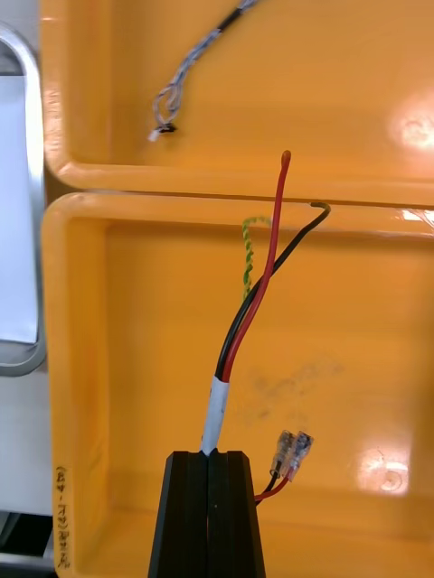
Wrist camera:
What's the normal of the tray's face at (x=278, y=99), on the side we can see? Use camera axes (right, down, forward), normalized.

(-0.04, 0.19, -0.98)

